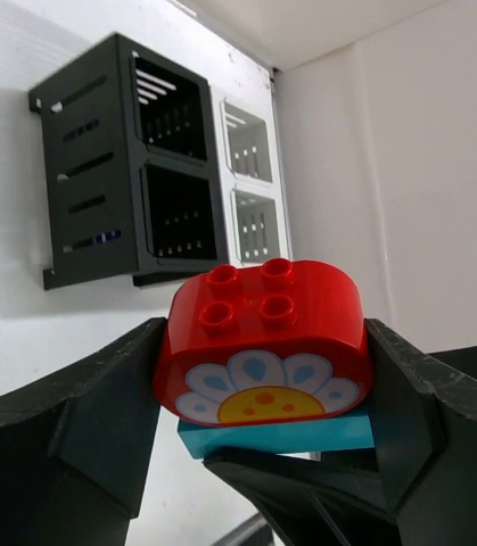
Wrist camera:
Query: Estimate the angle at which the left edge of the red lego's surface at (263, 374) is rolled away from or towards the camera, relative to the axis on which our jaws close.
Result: Towards the camera by 1°.
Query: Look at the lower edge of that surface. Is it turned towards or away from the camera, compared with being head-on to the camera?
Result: Away from the camera.
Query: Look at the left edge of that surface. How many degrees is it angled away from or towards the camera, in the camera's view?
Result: 0°.
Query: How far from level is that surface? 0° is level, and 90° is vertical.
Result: 71°.
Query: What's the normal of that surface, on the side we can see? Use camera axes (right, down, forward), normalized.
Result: x=-0.05, y=0.68, z=-0.73
